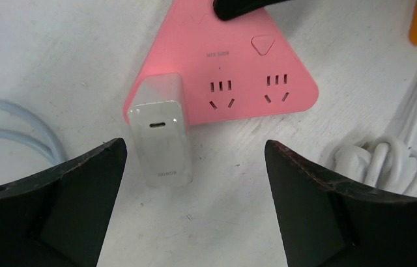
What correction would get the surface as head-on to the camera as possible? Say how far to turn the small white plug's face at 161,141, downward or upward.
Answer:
turn it up by 26°
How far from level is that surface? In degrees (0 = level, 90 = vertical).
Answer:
13°
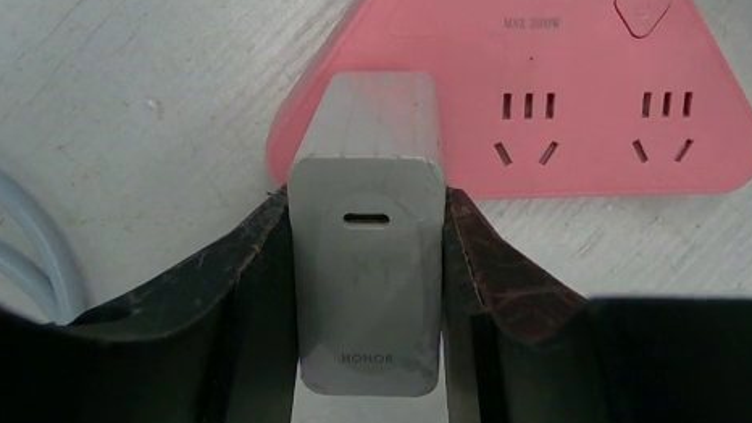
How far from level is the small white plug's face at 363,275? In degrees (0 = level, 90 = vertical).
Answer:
17°
